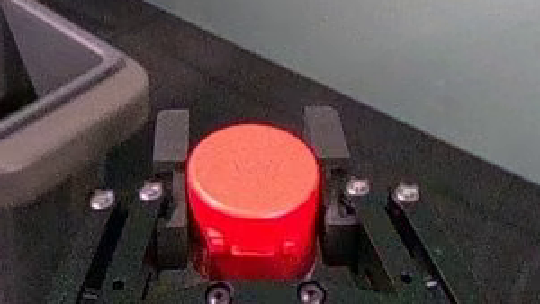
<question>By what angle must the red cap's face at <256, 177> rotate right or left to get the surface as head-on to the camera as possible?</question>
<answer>turn it 1 degree left</answer>
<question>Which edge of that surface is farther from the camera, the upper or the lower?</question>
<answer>the upper edge</answer>
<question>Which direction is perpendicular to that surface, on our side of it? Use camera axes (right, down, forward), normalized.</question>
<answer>[0.02, -0.77, -0.63]</answer>
